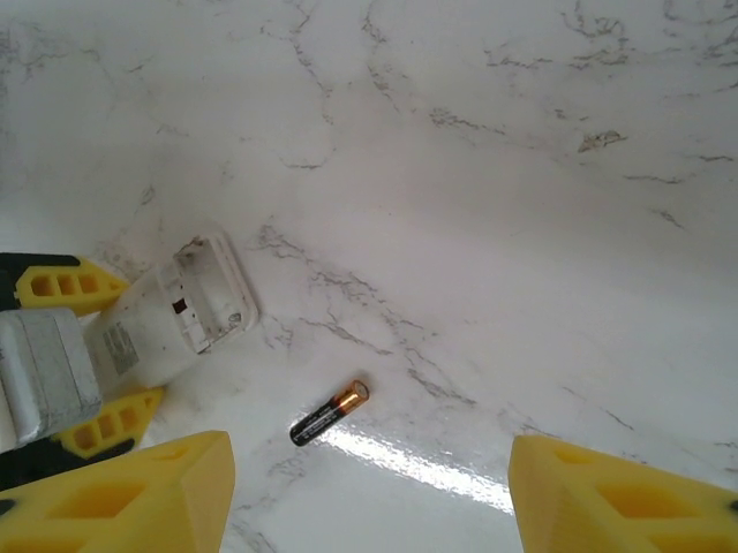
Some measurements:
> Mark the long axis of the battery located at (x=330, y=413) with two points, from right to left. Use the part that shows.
(x=366, y=386) and (x=292, y=440)
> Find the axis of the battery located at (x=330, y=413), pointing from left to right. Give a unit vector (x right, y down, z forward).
[0.71, -0.60, -0.36]
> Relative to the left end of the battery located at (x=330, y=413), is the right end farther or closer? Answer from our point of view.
closer
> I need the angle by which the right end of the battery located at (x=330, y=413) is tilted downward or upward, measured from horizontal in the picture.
upward by 36 deg
